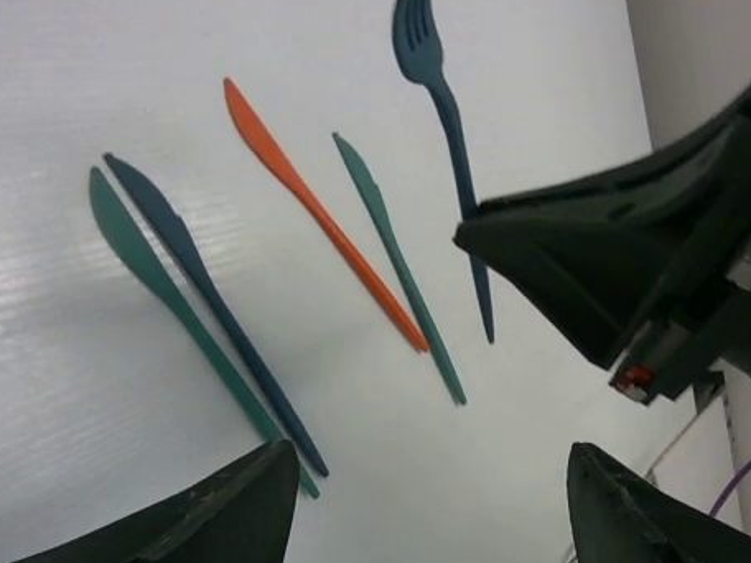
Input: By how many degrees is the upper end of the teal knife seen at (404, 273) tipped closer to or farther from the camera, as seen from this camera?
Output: closer to the camera by 12 degrees
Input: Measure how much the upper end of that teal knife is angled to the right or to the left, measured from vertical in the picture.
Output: to the left by 24 degrees
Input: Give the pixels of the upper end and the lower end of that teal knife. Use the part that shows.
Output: (341, 130) and (462, 405)
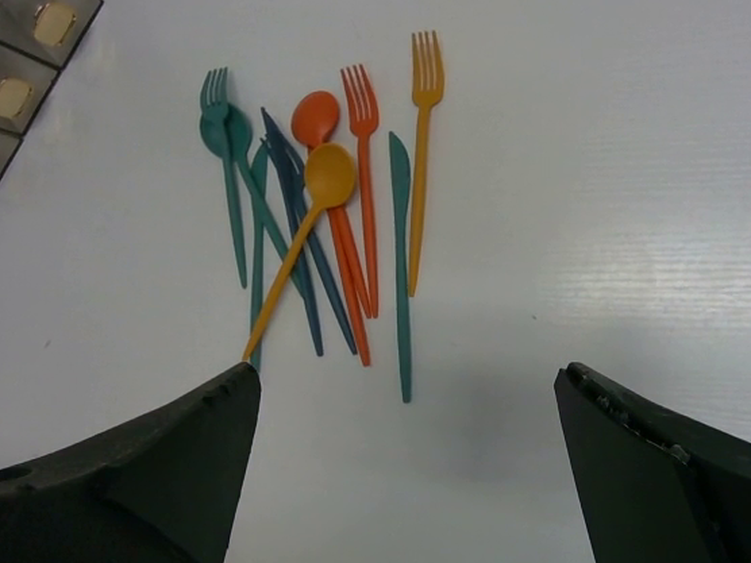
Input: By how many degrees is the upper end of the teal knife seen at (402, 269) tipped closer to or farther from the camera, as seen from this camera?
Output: farther from the camera by 6 degrees
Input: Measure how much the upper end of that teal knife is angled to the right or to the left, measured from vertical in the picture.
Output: to the left by 1 degree
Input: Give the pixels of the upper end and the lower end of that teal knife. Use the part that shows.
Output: (399, 132) and (405, 403)
